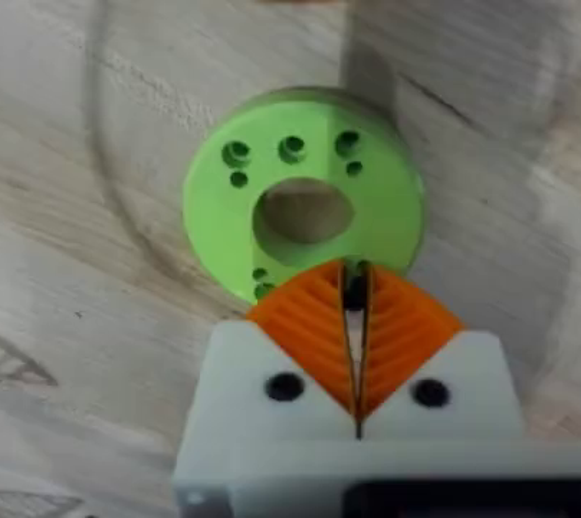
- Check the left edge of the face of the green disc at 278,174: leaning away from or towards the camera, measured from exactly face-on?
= away from the camera
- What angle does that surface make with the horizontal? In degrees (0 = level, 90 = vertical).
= 1 degree
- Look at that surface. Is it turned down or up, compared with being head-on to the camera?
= down
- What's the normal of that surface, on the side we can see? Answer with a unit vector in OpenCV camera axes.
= [-0.11, 0.52, -0.85]
